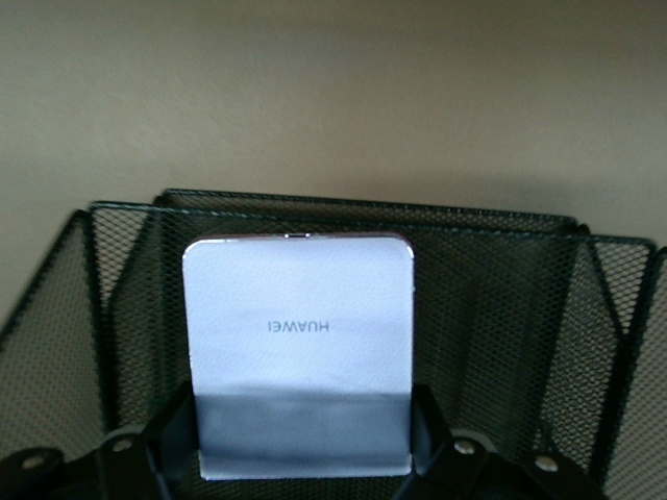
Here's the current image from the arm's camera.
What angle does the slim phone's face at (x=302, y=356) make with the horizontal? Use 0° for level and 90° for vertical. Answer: 6 deg
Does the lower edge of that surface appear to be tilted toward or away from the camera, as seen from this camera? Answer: away from the camera
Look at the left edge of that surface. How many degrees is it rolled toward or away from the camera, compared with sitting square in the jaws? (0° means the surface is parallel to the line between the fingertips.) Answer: 0 deg
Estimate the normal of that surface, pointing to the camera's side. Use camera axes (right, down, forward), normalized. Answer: x=0.00, y=0.10, z=-1.00
